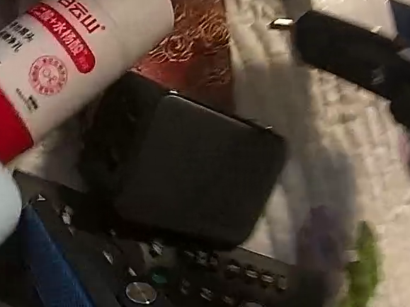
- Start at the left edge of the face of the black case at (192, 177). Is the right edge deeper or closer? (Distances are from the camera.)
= deeper
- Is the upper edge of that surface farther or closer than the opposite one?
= closer
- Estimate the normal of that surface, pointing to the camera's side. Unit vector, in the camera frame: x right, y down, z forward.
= (0.53, 0.34, -0.78)
